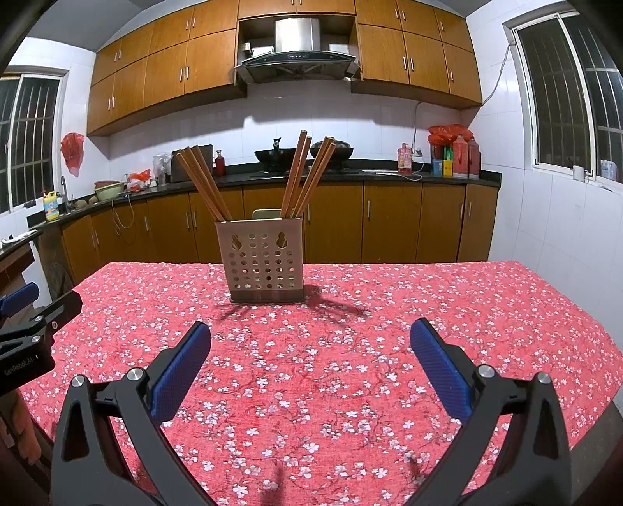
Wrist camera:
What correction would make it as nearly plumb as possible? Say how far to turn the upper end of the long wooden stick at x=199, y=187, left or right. turn it 26° right
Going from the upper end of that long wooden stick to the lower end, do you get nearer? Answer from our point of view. no
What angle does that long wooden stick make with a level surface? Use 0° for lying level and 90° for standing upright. 62°
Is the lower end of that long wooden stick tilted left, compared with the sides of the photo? no
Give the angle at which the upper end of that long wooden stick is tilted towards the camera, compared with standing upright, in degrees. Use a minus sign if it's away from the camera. 12
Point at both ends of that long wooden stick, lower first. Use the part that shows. x=222, y=222 and x=178, y=151
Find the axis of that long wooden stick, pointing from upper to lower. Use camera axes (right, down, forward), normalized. x=0.32, y=0.69, z=0.66
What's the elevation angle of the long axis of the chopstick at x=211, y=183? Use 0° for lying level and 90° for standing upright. 68°
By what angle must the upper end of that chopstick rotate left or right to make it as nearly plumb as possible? turn it 20° right
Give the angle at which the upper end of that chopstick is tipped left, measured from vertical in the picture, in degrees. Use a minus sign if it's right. 25
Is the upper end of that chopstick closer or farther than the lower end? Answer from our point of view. closer
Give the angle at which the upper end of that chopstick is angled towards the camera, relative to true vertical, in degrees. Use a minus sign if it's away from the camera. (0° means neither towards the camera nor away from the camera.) 11
